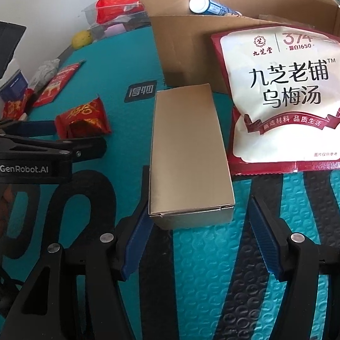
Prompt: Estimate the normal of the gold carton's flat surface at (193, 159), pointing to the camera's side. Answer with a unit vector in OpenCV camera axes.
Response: (-0.23, -0.46, -0.86)

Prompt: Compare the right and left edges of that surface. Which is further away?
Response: the left edge

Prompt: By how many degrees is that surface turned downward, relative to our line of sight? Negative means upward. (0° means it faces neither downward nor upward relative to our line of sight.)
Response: -31

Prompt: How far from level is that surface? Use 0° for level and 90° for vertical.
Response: 2 deg

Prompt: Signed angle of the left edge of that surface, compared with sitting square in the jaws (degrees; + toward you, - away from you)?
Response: -5

